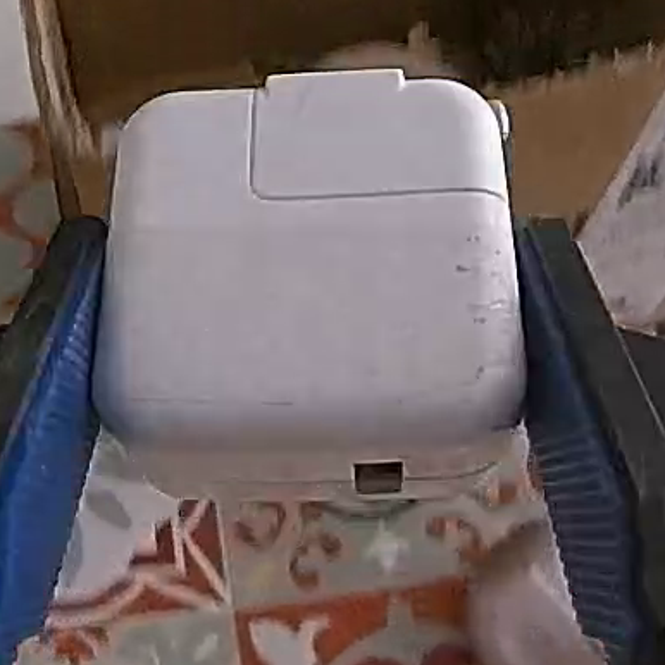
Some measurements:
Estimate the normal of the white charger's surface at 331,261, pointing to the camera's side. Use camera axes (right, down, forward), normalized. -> [-0.04, -0.37, -0.93]
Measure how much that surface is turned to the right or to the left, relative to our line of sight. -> To the left by 2°.
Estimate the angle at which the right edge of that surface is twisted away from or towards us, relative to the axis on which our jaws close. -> Towards us by 4°.
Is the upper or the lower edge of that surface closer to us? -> The lower edge.
